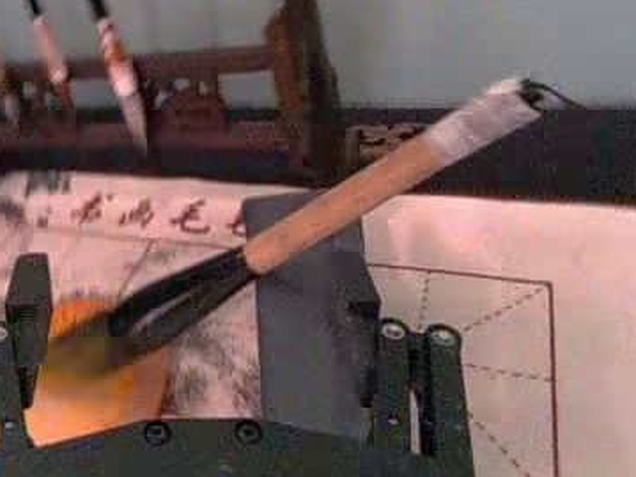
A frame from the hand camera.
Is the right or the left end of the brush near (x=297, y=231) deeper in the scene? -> left
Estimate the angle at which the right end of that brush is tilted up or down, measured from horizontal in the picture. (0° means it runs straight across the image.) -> up by 31°
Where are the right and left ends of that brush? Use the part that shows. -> (x=547, y=79) and (x=52, y=376)
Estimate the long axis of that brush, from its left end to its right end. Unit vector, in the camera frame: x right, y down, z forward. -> x=0.78, y=-0.46, z=-0.42
